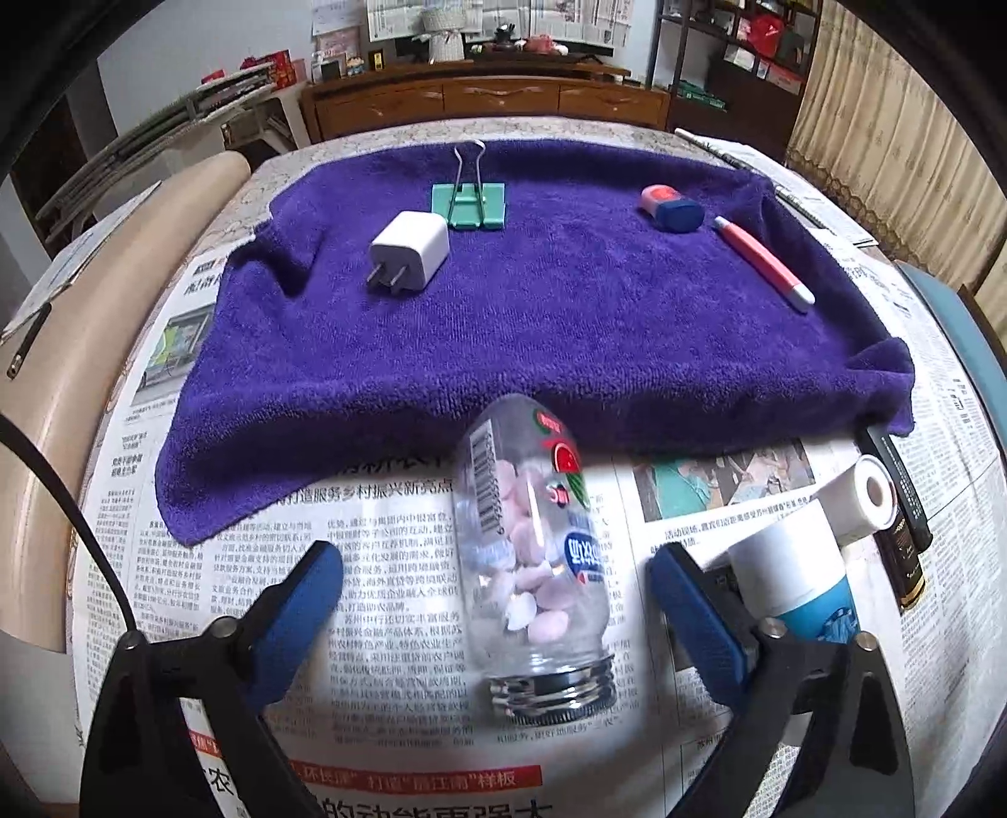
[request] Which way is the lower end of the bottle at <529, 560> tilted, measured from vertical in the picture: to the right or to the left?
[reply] right
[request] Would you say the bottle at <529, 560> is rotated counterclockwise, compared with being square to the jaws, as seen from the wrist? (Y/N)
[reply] Y
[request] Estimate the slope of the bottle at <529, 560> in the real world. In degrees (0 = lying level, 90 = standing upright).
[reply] 7 deg
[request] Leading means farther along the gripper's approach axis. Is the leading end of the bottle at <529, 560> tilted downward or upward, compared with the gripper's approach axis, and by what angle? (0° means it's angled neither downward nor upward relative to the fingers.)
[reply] up by 54 deg
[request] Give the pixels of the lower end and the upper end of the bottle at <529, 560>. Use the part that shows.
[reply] <555, 723> and <501, 395>
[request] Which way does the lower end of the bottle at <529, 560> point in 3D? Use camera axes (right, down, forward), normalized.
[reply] (0.15, 0.90, -0.41)
